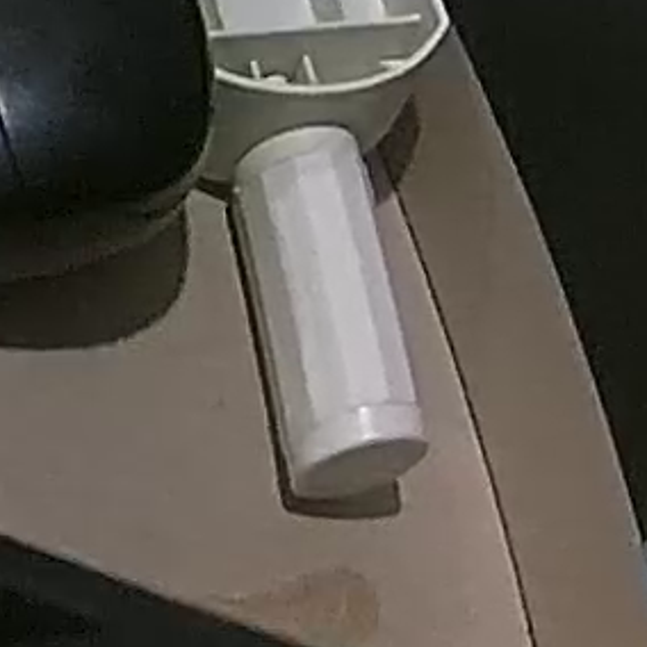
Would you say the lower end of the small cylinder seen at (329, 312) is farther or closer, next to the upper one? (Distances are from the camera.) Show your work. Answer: Ends: lower (355, 495); upper (294, 131)
Axis, upper to lower (right, down, forward): x=0.20, y=0.91, z=-0.36
Result: Closer
